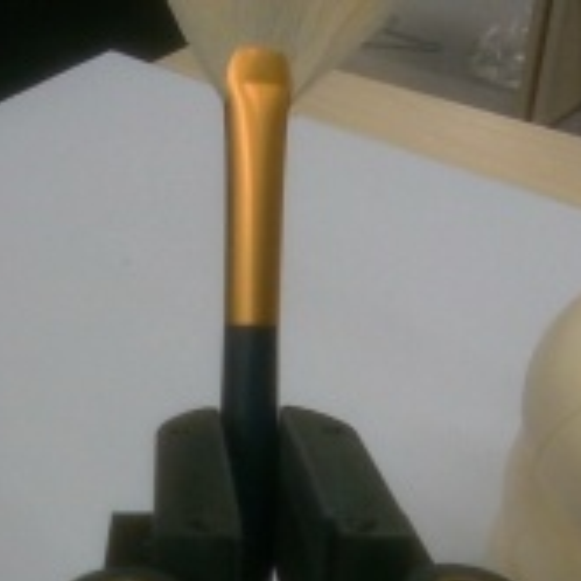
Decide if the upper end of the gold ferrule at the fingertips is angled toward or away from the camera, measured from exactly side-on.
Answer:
Away
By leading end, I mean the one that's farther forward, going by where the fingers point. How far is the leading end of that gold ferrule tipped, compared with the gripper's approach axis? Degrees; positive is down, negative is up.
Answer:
-73
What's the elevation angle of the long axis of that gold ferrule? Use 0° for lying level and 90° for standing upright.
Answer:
43 degrees
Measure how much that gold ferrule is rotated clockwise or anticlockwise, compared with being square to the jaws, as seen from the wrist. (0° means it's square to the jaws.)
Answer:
Clockwise by 1 degree
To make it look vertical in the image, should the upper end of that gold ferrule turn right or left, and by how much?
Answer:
Turn it left by 1 degree
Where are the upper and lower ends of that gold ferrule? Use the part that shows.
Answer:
(258, 47) and (251, 324)
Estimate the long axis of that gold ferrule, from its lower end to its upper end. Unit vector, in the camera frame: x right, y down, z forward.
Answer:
[0.02, -0.99, 0.15]
